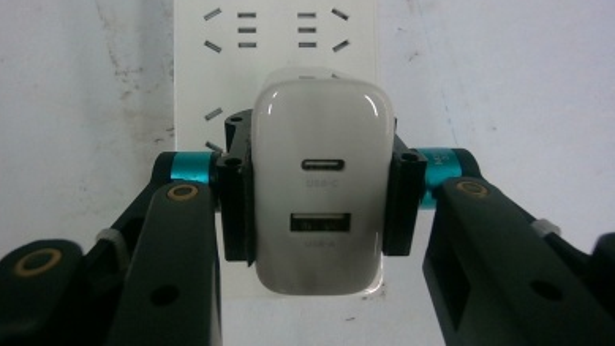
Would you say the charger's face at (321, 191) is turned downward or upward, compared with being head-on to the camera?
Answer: Downward
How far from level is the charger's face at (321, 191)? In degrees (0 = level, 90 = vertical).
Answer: 14 deg
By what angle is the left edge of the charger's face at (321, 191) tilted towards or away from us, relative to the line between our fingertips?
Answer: Away from us by 2 deg
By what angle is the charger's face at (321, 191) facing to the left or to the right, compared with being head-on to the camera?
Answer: To the right by 6 deg
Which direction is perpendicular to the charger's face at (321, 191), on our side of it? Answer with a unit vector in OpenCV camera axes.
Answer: [0.05, 0.26, -0.96]
